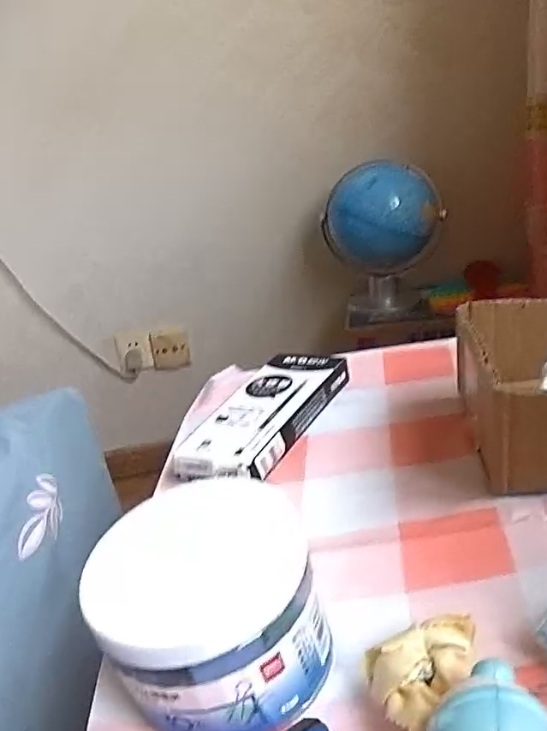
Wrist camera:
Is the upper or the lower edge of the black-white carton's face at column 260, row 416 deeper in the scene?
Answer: upper
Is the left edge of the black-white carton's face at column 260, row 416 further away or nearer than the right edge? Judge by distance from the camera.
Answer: further away
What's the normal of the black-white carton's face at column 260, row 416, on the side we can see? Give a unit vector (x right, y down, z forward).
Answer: [-0.15, -0.90, -0.41]
